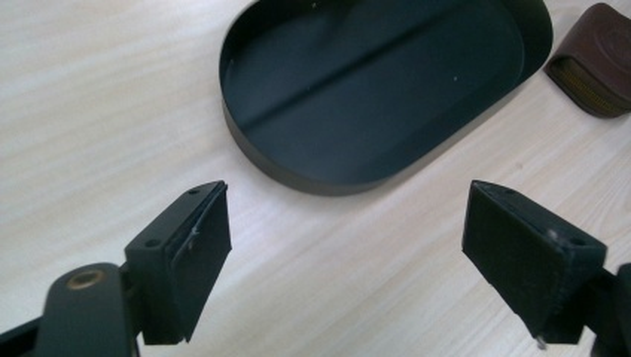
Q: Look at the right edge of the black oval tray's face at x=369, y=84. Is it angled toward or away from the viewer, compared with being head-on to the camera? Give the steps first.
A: Normal (right, down, forward): [0.20, -0.30, -0.93]
Result: Away from the viewer.
